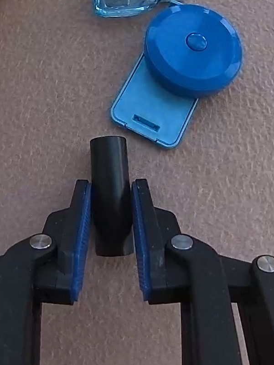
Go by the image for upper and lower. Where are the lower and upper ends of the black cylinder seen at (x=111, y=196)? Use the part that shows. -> (x=117, y=256) and (x=106, y=135)
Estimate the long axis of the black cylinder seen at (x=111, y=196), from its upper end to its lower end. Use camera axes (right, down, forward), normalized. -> [0.10, 0.99, -0.05]
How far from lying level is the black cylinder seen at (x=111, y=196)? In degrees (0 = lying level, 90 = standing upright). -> 0 deg
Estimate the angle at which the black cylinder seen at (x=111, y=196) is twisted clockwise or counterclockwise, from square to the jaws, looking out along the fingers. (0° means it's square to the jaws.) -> 6 deg CCW
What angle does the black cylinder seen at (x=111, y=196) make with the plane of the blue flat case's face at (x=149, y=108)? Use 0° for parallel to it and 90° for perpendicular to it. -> 0 deg
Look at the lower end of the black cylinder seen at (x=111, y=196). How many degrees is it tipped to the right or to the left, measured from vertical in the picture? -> 5 deg right
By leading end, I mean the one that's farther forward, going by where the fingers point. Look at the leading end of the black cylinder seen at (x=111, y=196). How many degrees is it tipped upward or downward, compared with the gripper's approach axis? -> 58 deg up
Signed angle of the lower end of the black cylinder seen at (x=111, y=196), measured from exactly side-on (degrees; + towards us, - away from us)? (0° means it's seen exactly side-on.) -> 1
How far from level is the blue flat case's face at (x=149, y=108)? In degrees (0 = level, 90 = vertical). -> 1 deg
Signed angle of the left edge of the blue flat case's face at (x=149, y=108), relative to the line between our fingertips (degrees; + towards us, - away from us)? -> -2
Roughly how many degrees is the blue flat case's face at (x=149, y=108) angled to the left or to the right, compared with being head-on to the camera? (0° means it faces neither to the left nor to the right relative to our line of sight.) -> 6 deg right
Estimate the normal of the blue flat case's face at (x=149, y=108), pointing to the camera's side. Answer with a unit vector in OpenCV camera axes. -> [0.05, -0.05, -1.00]
